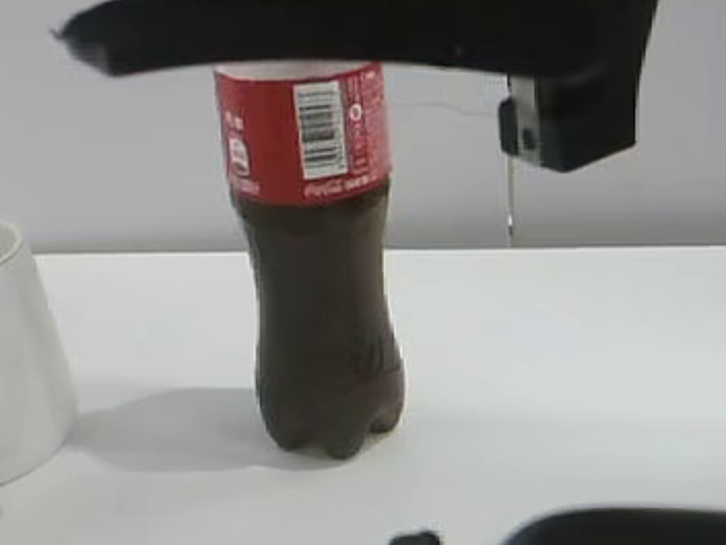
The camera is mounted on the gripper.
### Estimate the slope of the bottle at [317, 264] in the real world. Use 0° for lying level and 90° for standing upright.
88 degrees.

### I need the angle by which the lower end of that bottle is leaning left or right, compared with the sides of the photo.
4 degrees right.

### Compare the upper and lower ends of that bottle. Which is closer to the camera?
Upper.

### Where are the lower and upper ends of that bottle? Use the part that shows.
[331, 459] and [302, 61]

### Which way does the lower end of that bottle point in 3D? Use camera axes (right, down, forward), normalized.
(0.04, 0.91, 0.42)

